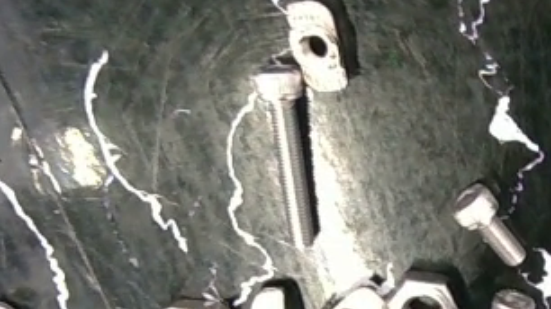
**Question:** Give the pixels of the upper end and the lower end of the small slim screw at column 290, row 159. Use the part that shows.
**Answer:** column 275, row 65 and column 305, row 250

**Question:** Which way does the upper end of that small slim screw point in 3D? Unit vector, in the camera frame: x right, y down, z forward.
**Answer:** [-0.13, -0.93, -0.35]

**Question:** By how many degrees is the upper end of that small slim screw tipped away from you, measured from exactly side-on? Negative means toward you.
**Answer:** -22

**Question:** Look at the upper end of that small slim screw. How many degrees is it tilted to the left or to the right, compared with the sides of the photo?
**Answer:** left by 9°

